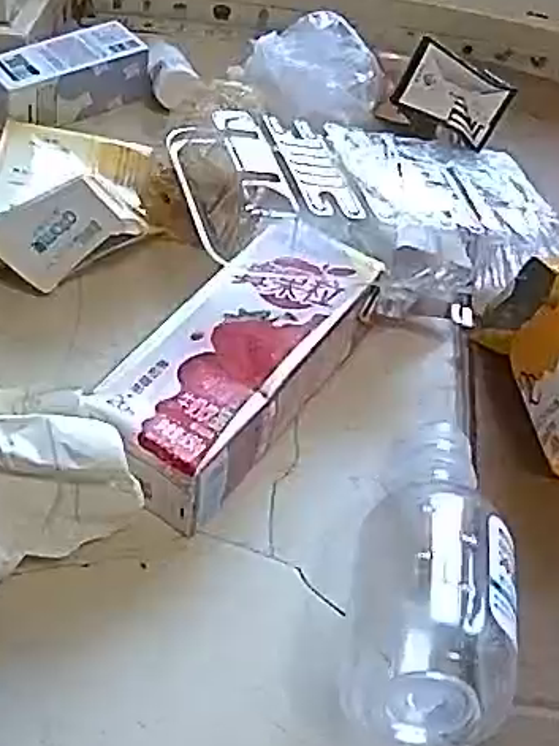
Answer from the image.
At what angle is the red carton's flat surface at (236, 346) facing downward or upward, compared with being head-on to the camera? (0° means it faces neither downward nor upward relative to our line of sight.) 43° upward
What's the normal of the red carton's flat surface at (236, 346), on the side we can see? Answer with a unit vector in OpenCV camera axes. x=0.12, y=-0.65, z=-0.75
